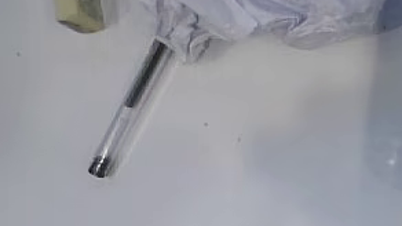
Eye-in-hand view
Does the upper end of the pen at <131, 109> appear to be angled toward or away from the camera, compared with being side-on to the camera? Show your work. Ends: upper <164, 43>; lower <97, 177>
Axis, lower to upper (right, down, forward): [0.44, -0.89, -0.10]
Result: Toward the camera.
